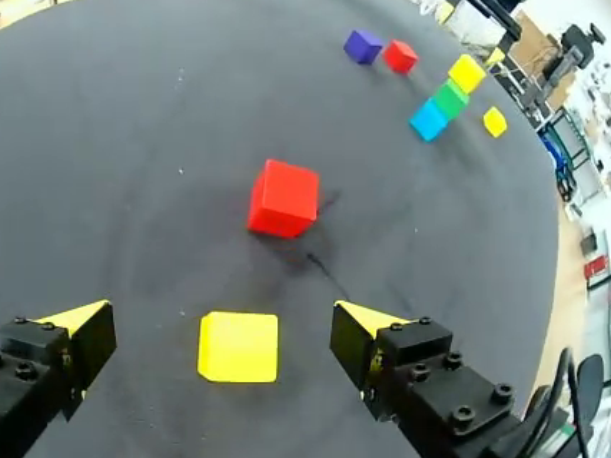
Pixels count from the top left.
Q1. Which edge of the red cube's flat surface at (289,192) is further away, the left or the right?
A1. The right edge

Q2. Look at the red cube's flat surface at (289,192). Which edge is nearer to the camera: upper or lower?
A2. The lower edge

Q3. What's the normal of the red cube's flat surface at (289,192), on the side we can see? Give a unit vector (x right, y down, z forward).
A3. x=0.42, y=-0.35, z=-0.84

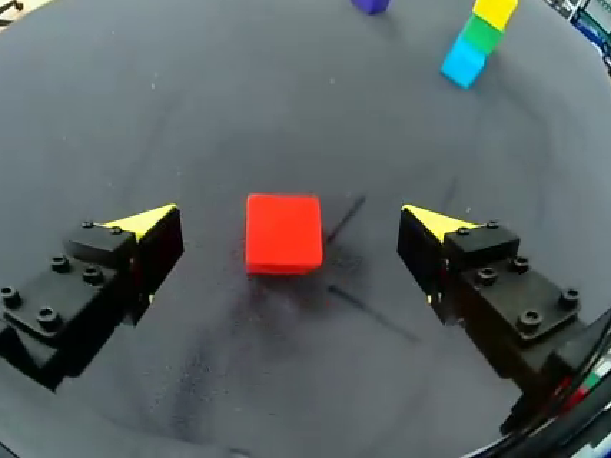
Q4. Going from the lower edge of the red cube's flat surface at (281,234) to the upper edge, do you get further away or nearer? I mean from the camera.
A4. Further away

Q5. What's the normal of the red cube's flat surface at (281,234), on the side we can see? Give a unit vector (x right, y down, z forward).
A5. x=0.19, y=-0.28, z=-0.94

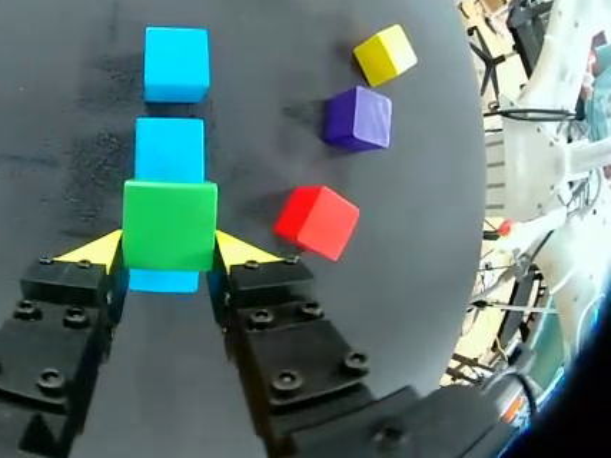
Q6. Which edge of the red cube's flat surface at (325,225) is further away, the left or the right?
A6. The right edge

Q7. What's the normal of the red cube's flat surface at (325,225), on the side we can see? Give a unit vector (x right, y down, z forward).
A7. x=0.50, y=0.13, z=-0.86

